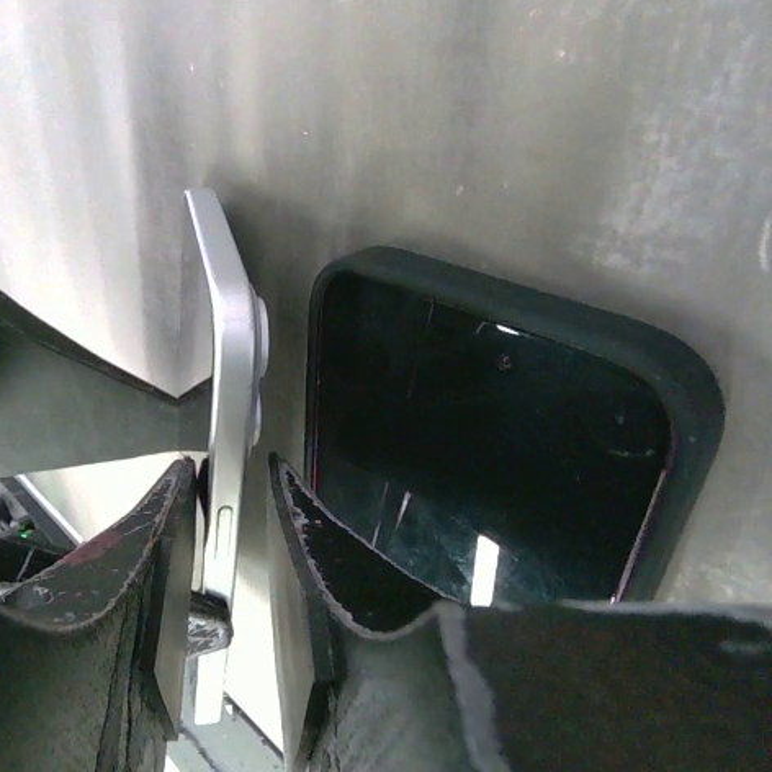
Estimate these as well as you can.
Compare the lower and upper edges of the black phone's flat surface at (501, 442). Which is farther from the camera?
Lower.
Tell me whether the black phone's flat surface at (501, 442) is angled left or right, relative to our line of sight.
Left.
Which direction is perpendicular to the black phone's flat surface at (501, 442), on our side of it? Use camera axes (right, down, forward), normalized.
[-0.64, 0.33, -0.69]
